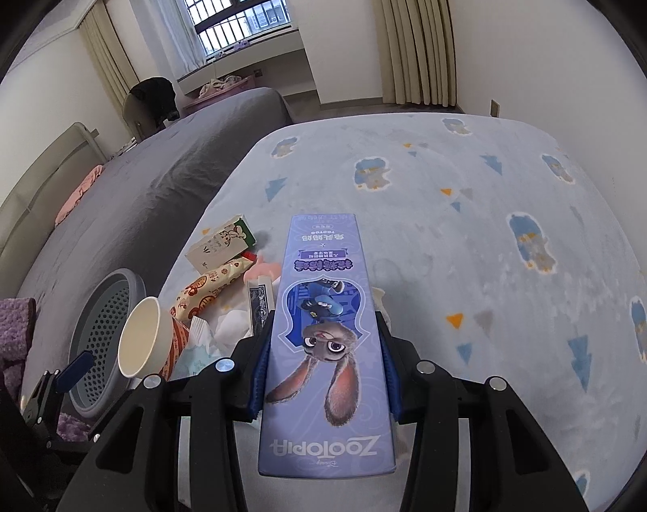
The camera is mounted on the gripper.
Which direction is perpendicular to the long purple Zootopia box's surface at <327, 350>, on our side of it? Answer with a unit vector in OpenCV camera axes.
x=-0.05, y=-0.77, z=-0.64

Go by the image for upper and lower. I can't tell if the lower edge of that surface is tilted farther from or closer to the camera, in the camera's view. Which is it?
closer

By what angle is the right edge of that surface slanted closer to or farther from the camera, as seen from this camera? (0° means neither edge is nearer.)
closer by 2°

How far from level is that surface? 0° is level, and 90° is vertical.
16°

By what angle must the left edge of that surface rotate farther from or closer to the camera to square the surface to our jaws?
turn it closer to the camera by 3°

